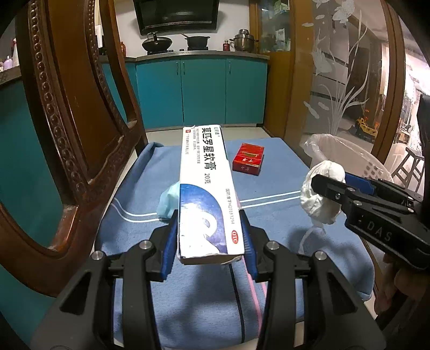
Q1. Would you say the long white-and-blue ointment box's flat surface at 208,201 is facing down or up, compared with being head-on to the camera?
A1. Up.

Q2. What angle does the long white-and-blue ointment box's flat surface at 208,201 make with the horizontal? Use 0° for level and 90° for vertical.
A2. 13 deg.

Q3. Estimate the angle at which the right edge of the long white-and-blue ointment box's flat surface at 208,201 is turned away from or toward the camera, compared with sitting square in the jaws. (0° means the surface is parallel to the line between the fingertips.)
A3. 0 deg.

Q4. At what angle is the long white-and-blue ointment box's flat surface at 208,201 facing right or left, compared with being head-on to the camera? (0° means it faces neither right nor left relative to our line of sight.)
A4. Right by 1 deg.

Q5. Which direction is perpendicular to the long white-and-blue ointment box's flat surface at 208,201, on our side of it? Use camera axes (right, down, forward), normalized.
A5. x=0.05, y=-0.65, z=-0.76

